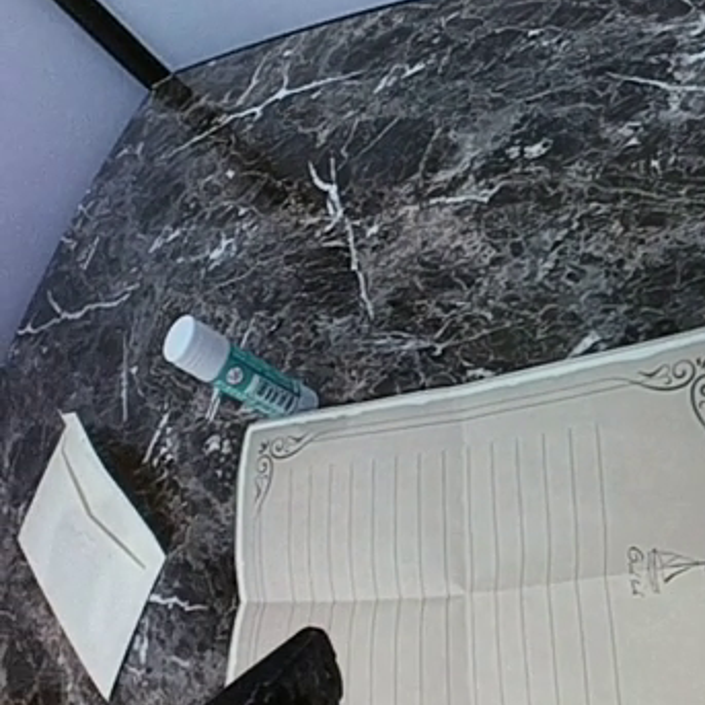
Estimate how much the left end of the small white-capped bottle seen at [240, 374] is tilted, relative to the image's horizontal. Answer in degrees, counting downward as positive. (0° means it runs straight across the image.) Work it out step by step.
Ends: left [168, 332]; right [313, 414]
Result: -29

